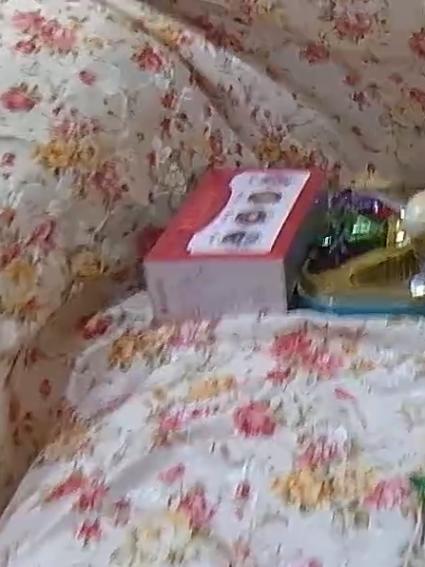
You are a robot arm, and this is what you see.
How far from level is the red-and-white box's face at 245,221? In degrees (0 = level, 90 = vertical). 8°.
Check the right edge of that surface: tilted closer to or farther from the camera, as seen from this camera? Closer.
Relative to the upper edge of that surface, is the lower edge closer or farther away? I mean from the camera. Closer.
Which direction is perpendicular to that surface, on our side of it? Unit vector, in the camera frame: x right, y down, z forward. x=-0.14, y=-0.83, z=-0.55
